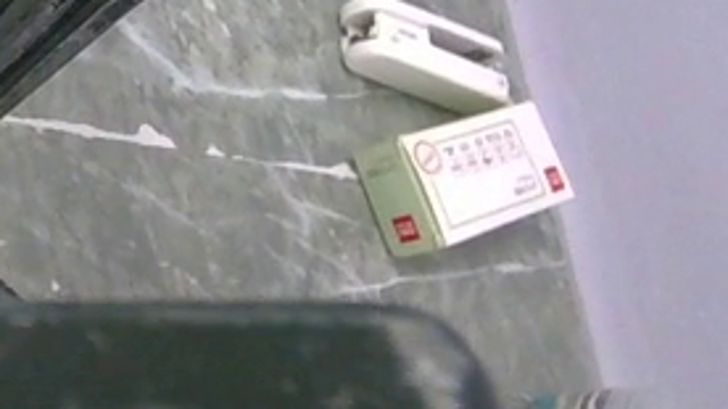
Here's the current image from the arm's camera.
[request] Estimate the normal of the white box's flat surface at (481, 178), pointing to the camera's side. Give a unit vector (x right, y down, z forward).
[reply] x=0.71, y=-0.25, z=-0.66
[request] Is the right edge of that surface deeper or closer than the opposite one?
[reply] deeper
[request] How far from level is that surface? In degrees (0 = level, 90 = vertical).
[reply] 3 deg
